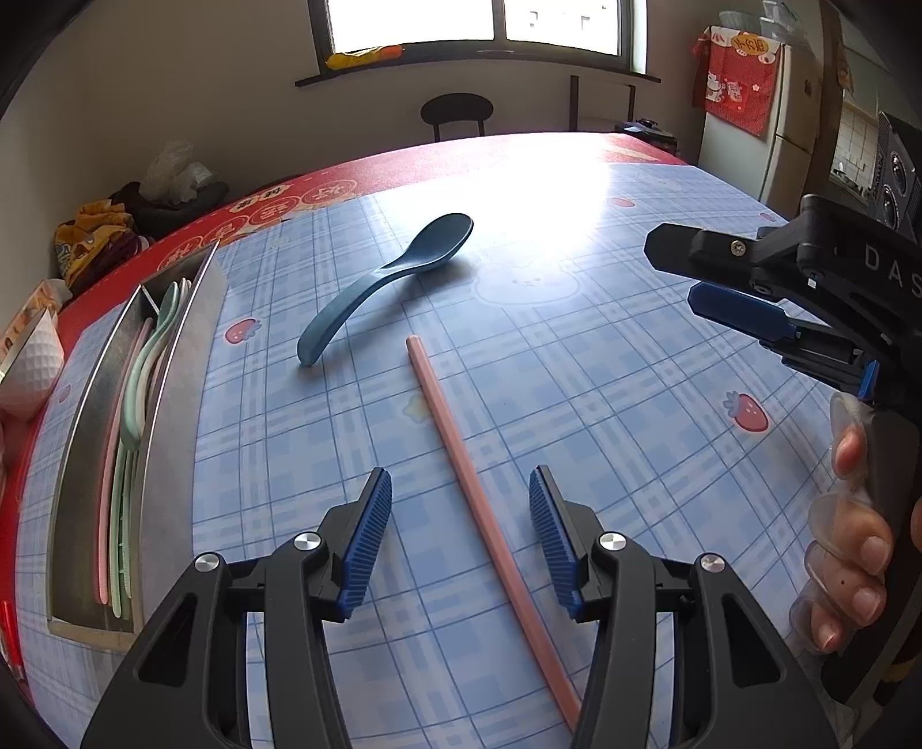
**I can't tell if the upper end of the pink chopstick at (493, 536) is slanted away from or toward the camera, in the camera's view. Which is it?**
Away.

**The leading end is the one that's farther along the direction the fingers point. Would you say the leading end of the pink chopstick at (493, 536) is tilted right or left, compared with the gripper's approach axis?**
Left.

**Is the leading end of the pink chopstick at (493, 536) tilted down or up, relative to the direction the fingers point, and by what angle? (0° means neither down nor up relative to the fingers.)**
35° up.

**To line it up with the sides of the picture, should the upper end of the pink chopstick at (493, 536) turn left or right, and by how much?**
Turn it 23° right.

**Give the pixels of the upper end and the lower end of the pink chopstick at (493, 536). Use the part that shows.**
(410, 335) and (580, 726)

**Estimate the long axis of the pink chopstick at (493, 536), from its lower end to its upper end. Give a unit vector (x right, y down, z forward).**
x=-0.35, y=-0.71, z=0.61

